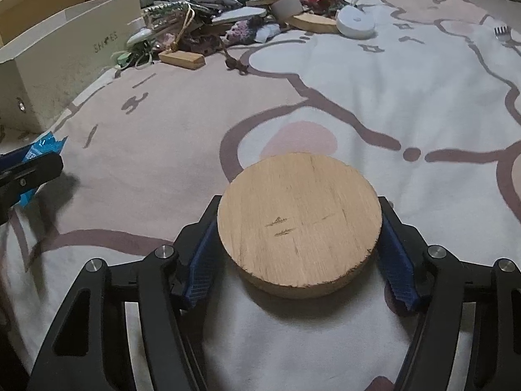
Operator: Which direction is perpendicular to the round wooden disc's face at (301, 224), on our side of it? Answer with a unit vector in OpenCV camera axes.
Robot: [-0.15, -0.56, -0.82]
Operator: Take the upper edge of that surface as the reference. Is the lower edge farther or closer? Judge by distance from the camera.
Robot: Closer
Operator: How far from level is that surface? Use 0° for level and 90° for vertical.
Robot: 3°
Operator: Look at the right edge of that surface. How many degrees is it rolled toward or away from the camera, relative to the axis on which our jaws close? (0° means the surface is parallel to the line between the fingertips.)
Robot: Toward the camera by 2°
